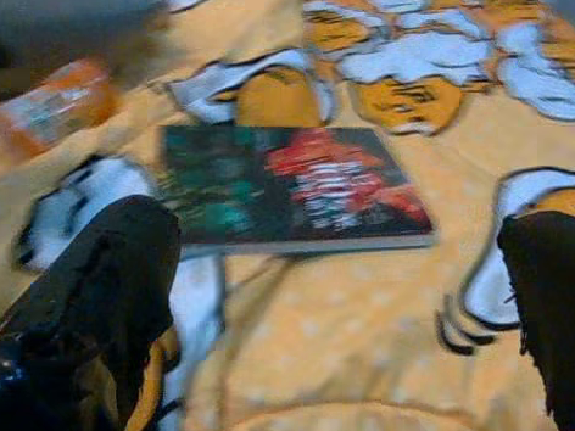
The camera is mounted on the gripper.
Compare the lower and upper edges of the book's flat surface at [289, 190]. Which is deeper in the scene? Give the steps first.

Normal (right, down, forward): (0.14, -0.71, -0.69)
Result: the upper edge

